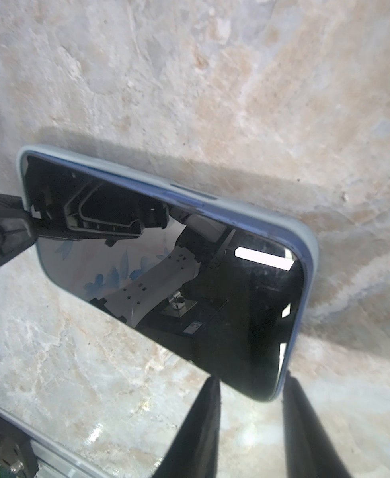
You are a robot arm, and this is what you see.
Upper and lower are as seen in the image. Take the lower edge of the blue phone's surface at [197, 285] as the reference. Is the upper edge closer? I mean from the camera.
Yes
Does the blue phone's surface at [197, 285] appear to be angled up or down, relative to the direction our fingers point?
Up
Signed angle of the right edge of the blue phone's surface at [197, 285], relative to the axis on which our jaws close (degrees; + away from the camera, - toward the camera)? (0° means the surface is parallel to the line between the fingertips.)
-22
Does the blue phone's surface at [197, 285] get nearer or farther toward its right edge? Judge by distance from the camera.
Nearer
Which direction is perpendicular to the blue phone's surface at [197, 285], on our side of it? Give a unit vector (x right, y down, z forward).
x=-0.54, y=0.19, z=-0.82
